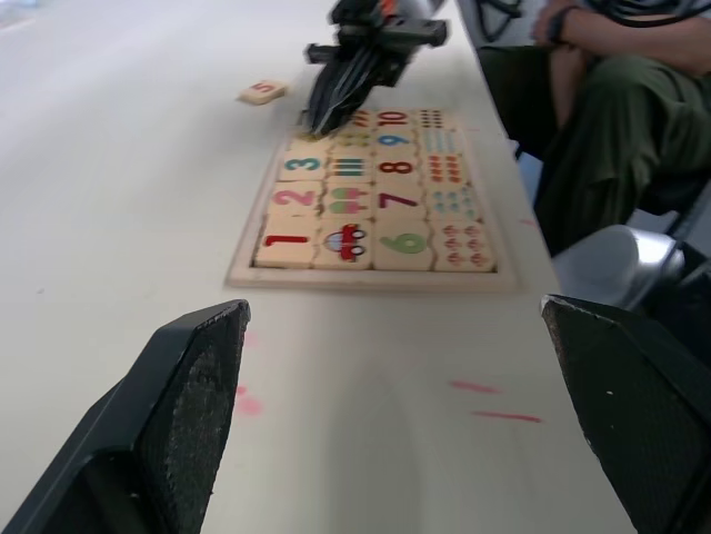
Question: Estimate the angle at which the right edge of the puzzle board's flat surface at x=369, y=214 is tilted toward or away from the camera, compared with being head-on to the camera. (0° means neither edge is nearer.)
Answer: 2° away.

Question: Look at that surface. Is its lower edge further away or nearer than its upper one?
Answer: Nearer.

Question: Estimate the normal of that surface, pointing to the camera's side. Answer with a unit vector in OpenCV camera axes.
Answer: (0.00, -0.73, -0.68)

